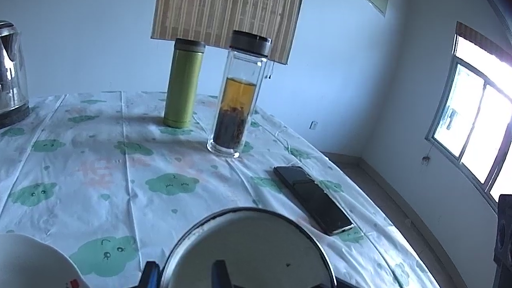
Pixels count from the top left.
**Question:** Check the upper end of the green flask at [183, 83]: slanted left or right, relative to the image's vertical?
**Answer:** right

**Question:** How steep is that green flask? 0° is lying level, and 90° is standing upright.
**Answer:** 88°

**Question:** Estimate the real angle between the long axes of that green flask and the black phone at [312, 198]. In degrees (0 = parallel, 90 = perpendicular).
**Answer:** 87°

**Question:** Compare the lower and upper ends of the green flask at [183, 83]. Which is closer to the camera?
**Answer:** the upper end

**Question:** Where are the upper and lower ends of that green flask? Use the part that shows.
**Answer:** [191, 39] and [175, 128]

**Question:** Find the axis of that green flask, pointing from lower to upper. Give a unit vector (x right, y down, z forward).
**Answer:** (0.30, -0.89, -0.34)

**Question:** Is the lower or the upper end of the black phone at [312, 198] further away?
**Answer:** the upper end

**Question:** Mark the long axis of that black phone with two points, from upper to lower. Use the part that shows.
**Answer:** [278, 163] and [344, 235]

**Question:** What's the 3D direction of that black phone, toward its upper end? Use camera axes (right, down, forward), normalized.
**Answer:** (-0.54, -0.50, 0.68)

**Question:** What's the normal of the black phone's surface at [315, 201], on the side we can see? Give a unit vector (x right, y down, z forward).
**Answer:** (0.31, -0.86, -0.40)

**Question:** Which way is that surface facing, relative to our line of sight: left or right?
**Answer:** right

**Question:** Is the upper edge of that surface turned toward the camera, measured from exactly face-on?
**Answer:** no

